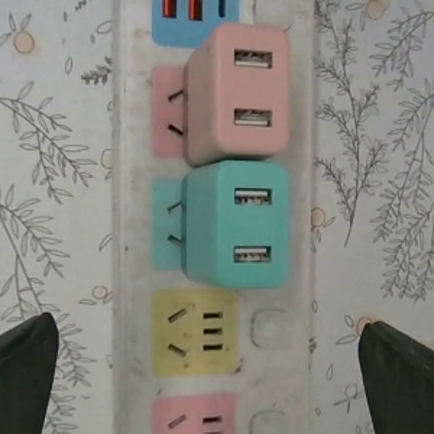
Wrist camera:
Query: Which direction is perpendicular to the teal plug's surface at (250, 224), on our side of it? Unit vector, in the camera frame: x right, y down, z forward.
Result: x=0.26, y=-0.01, z=-0.96
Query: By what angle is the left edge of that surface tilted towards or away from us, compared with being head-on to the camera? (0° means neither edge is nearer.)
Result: 19° towards us
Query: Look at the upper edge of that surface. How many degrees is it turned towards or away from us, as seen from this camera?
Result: 0°
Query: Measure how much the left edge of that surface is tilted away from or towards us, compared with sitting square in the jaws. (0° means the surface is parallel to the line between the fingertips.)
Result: 15° towards us
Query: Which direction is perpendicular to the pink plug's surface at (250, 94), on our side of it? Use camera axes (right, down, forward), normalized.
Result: x=0.26, y=-0.01, z=-0.97
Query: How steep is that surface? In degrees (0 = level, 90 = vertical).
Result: 0°
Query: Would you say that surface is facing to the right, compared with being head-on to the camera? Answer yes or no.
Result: yes
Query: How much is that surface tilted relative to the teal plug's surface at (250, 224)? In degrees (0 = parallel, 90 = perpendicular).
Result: 0°
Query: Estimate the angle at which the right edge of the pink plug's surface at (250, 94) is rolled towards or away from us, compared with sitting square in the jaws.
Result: 15° away from us
